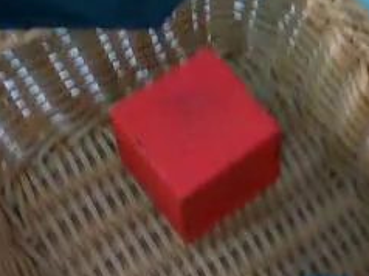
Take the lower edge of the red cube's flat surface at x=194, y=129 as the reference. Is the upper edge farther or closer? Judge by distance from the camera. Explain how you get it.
Normal (right, down, forward): [-0.04, -0.44, -0.90]
Result: farther
